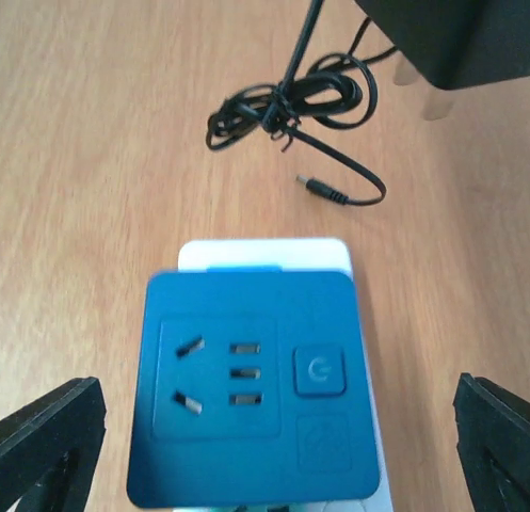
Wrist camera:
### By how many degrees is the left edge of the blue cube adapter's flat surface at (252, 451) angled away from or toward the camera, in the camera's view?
2° toward the camera

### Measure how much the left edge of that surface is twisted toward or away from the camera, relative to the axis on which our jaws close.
5° toward the camera

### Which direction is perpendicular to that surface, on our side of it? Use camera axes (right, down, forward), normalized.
(0.05, -0.46, -0.89)

